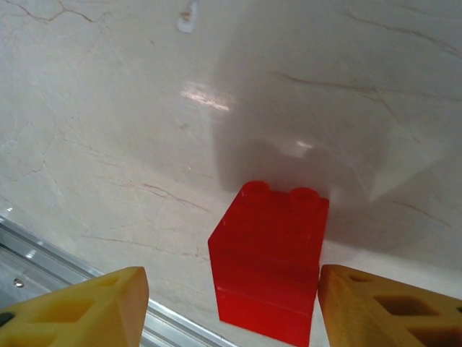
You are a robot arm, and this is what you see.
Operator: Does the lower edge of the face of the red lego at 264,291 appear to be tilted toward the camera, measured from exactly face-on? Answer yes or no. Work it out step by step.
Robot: Normal (right, down, forward): (-0.34, 0.51, -0.79)
Result: no
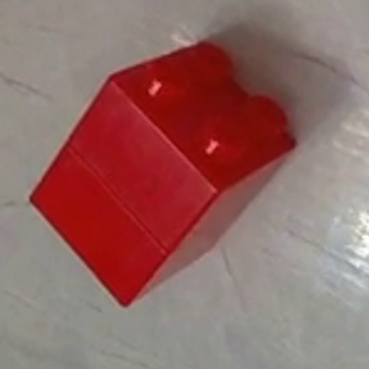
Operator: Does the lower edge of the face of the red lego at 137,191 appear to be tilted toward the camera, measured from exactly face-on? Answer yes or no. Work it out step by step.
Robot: Normal (right, down, forward): (-0.55, 0.32, -0.77)
Result: no
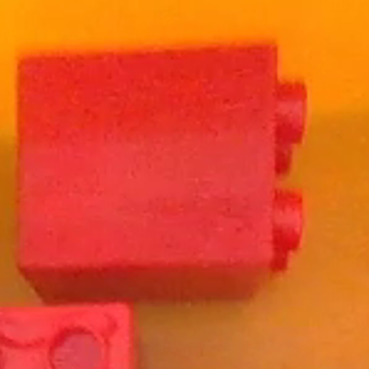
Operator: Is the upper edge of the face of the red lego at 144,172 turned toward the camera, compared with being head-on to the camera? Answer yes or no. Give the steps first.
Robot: Normal (right, down, forward): (0.02, -0.23, -0.97)
Result: no
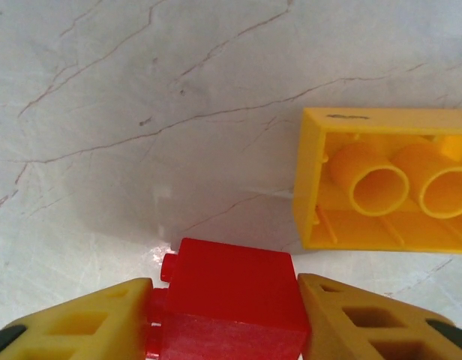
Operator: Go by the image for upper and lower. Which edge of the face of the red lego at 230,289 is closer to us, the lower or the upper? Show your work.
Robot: Normal (right, down, forward): (0.14, -0.90, -0.42)
Result: lower
